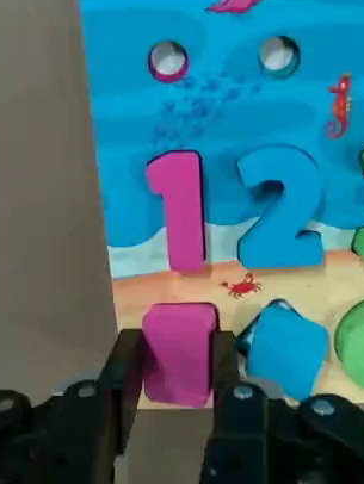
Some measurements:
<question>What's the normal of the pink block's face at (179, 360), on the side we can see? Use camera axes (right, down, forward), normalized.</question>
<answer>[-0.07, 0.26, -0.96]</answer>
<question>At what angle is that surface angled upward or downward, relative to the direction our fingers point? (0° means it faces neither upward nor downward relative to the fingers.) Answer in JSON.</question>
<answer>{"direction": "down", "degrees": 3}</answer>
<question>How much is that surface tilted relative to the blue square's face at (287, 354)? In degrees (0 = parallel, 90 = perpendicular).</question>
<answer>2°</answer>
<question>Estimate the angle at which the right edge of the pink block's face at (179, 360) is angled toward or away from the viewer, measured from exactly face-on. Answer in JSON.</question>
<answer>{"direction": "toward", "degrees": 5}</answer>
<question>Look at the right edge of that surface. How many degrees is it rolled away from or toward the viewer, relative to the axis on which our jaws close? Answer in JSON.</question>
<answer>{"direction": "toward", "degrees": 1}</answer>
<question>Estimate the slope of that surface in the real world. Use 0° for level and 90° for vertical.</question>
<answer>6°</answer>
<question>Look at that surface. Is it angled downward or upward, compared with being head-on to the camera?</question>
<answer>Down</answer>
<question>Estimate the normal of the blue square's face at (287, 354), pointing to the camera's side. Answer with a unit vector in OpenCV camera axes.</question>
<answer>[-0.08, 0.29, -0.95]</answer>
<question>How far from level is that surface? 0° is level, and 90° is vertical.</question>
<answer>5°</answer>
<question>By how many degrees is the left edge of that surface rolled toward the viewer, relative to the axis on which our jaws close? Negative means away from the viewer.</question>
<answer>-1</answer>
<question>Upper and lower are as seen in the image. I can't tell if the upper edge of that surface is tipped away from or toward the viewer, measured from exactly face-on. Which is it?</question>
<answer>Toward</answer>
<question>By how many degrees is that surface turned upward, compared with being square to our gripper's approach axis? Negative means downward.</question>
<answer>-5</answer>
